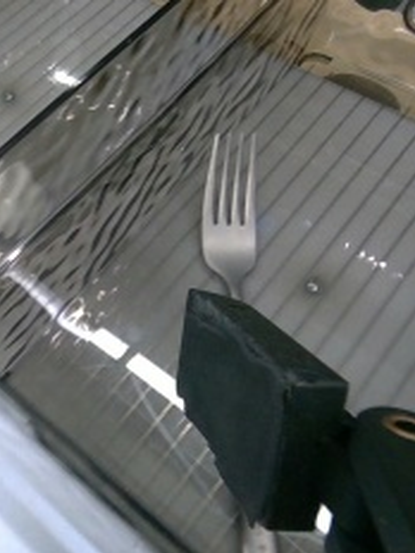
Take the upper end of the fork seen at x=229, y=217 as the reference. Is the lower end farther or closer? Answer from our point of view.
Closer.
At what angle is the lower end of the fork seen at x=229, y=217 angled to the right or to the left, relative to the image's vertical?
0 deg.
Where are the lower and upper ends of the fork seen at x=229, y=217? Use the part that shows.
x=229, y=299 and x=228, y=133
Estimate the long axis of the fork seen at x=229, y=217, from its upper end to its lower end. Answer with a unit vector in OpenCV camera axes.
x=-0.01, y=0.88, z=-0.48
